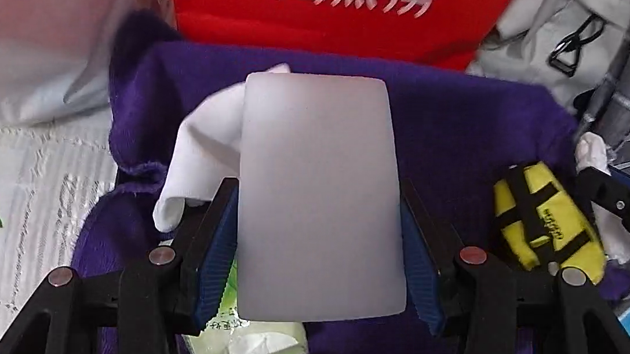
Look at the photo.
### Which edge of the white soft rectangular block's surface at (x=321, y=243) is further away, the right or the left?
the right edge

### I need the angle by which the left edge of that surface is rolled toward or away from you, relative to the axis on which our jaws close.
toward me by 7°

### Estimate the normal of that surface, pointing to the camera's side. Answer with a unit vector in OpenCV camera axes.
x=0.13, y=-0.09, z=-0.99

